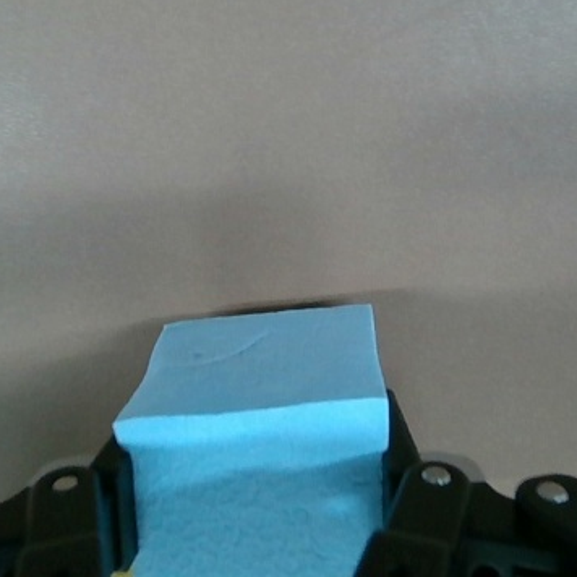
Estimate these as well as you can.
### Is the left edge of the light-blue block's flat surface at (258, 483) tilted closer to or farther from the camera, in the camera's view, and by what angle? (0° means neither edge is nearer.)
4° farther.

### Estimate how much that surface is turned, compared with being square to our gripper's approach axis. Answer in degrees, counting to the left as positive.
0

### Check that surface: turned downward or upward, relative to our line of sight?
Down.

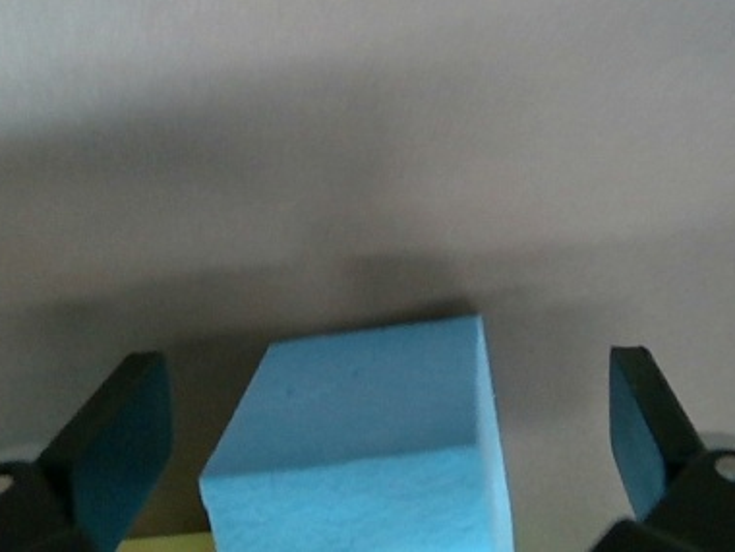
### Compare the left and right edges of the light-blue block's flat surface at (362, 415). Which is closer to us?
Right.

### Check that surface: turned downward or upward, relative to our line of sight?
Up.

